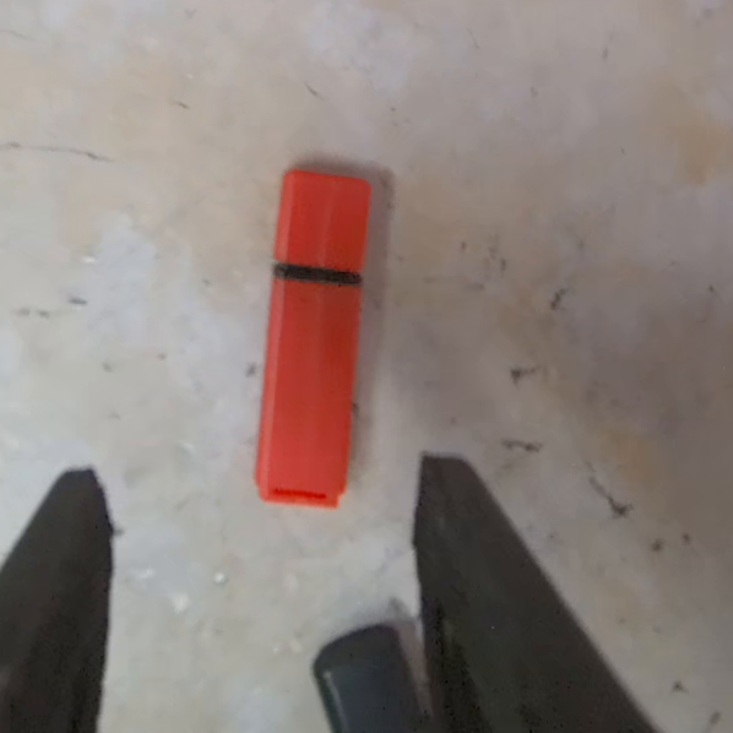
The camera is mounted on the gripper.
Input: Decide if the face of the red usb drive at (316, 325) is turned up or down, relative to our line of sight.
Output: down
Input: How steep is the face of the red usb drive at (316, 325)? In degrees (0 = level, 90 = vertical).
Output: 2 deg
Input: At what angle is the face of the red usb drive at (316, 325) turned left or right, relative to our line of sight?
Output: 6 deg right
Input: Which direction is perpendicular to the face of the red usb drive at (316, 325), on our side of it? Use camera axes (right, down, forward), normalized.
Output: x=0.17, y=0.21, z=-0.96
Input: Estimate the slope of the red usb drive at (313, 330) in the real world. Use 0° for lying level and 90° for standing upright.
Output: 2 deg
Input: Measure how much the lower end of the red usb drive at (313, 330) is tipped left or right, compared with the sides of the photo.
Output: 4 deg left
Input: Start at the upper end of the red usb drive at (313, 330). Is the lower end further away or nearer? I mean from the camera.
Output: further away
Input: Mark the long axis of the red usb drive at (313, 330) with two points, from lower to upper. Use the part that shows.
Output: (303, 505) and (323, 172)
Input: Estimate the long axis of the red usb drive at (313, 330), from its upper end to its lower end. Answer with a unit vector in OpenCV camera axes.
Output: x=-0.08, y=0.98, z=0.20
